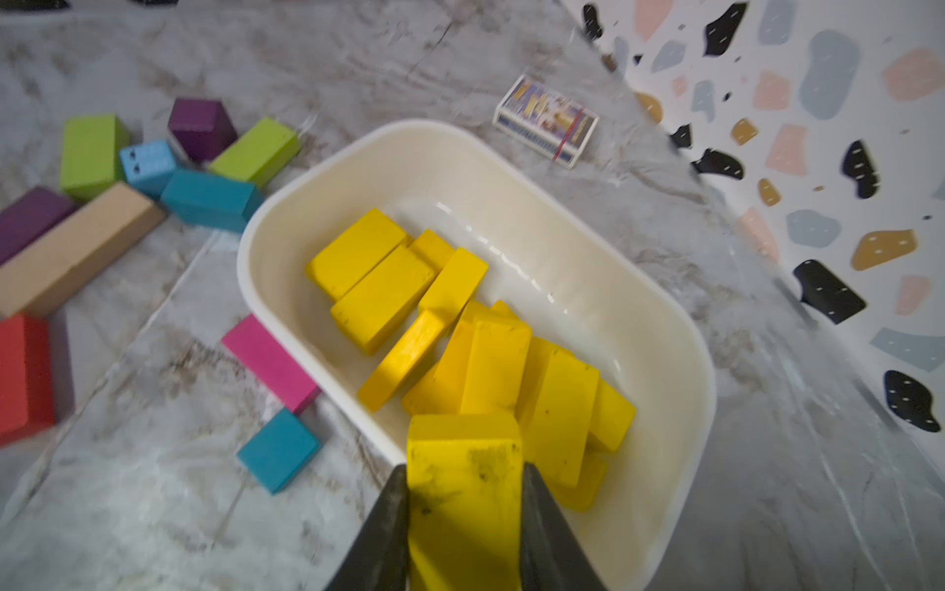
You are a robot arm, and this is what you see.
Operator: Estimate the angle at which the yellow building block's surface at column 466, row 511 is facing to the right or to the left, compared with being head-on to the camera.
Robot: 3 degrees right
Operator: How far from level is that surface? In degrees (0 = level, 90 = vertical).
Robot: 26 degrees
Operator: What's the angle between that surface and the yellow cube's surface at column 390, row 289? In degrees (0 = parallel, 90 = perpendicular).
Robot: 28 degrees
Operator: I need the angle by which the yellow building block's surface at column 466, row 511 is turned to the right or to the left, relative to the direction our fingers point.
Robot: 3 degrees right
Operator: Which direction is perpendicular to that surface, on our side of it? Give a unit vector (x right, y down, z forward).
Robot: x=0.07, y=0.02, z=-1.00
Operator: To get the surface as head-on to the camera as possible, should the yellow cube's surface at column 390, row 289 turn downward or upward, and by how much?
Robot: Turn it 27 degrees down
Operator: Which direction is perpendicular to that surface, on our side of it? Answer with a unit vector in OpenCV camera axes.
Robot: x=0.15, y=-0.44, z=-0.88
